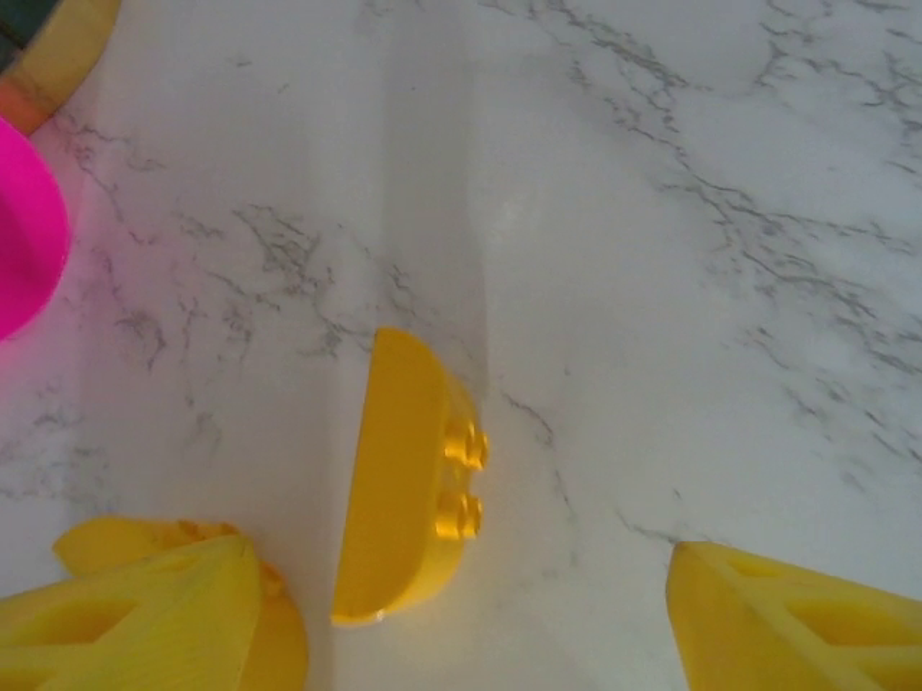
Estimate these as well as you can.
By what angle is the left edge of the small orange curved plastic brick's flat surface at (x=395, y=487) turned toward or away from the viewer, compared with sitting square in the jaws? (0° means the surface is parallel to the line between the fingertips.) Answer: away by 15 degrees
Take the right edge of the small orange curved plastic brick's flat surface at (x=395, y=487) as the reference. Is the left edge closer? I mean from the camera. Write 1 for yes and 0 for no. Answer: 0
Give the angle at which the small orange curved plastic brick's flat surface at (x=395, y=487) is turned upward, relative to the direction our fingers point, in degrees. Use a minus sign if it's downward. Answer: 42
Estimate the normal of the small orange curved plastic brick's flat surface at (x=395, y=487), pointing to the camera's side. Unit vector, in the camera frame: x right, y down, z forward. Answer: x=-0.26, y=-0.30, z=-0.91
